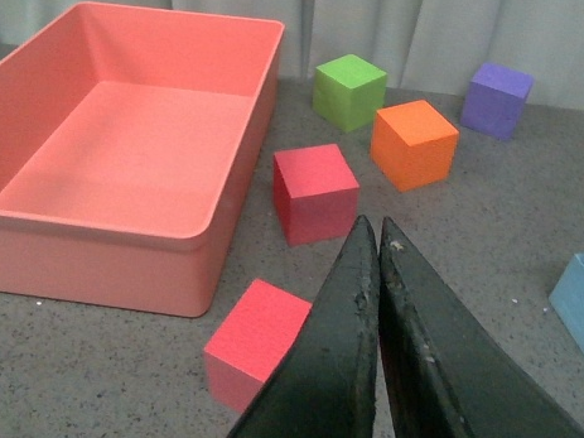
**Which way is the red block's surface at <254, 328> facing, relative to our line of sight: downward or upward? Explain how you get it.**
Normal (right, down, forward): x=0.00, y=-0.68, z=-0.73
Result: upward

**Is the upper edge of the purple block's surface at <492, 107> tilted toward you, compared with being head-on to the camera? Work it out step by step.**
Normal (right, down, forward): x=-0.57, y=0.59, z=-0.57
Result: yep

